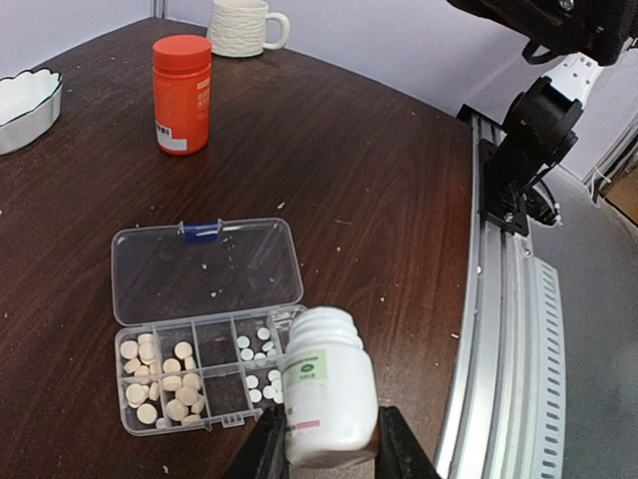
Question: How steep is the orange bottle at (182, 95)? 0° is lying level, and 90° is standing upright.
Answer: 88°.

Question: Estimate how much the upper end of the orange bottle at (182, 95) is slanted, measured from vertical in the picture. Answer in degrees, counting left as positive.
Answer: 1

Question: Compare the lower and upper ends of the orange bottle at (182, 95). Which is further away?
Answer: The lower end.

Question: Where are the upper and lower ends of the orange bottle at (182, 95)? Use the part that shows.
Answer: (182, 35) and (184, 155)

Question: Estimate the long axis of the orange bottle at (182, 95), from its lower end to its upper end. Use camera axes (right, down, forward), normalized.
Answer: [0.20, -0.63, -0.75]

